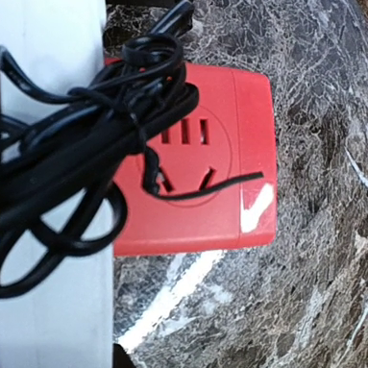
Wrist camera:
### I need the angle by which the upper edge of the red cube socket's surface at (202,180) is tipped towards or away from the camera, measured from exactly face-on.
Towards the camera by 2 degrees

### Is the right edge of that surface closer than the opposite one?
No

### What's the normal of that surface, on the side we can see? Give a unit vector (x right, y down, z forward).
(0.35, 0.05, -0.94)

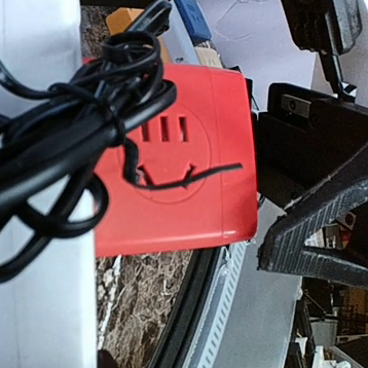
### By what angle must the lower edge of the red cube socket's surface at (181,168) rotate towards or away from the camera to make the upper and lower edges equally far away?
Turn it away from the camera by 6 degrees

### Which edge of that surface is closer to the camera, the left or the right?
The left edge

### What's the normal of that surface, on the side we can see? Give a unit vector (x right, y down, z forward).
(0.47, -0.04, -0.88)

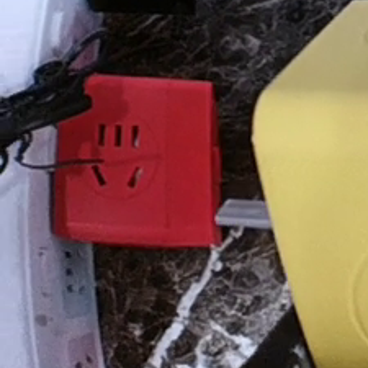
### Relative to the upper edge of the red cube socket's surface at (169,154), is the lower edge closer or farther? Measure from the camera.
Closer

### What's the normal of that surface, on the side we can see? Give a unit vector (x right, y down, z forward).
(-0.10, -0.14, -0.98)

